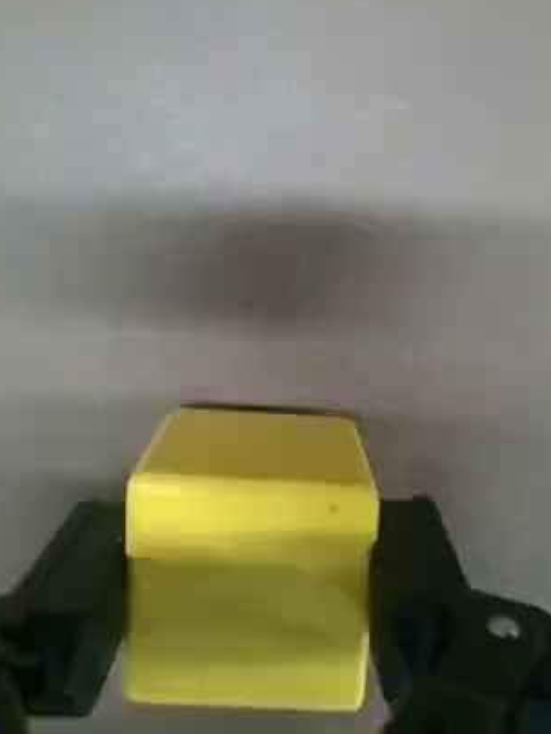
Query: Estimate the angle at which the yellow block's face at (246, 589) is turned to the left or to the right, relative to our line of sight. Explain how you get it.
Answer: Normal (right, down, forward): x=-0.03, y=0.22, z=-0.97
Result: left by 4°
